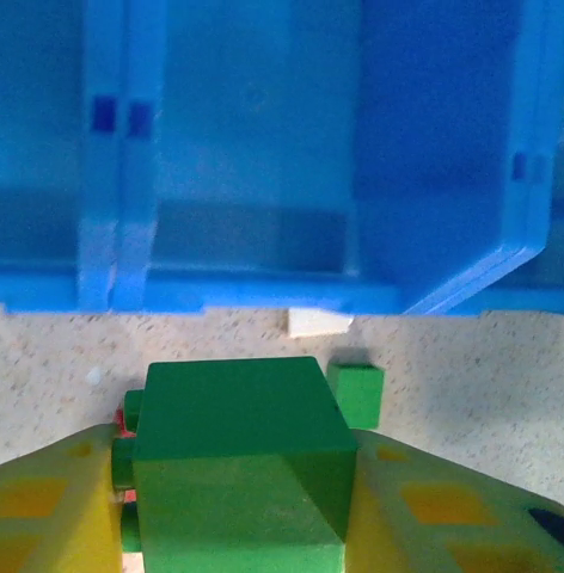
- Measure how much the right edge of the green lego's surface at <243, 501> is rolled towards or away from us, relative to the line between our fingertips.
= 3 deg away.
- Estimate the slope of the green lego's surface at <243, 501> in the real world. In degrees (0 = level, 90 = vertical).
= 18 deg.
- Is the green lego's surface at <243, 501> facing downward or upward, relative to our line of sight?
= Down.
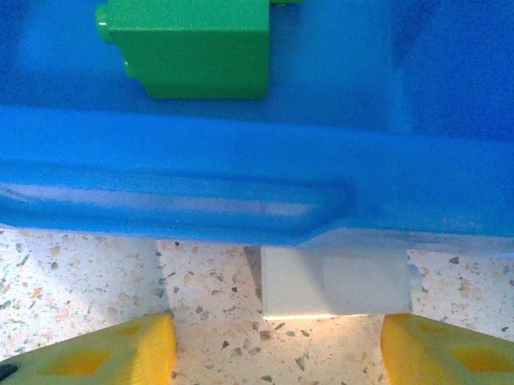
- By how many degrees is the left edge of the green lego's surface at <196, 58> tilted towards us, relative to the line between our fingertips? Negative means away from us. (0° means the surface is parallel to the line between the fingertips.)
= -1
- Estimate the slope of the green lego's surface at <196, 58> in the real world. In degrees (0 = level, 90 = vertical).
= 85 deg.
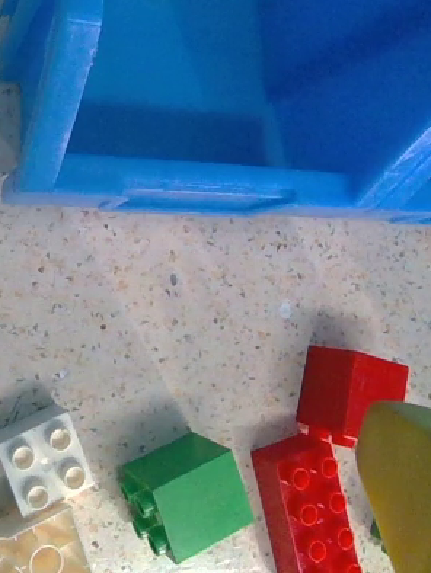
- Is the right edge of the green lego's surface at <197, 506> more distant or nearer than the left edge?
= More distant.
